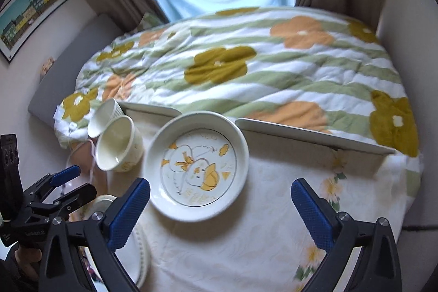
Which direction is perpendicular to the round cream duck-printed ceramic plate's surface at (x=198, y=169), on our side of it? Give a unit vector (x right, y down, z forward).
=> [-0.31, -0.35, -0.89]
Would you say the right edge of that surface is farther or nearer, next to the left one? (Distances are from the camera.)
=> nearer
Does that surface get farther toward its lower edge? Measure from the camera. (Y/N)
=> N
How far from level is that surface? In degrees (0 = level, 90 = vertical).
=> 0°
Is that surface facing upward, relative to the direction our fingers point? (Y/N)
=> Y
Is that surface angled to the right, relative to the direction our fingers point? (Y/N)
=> N
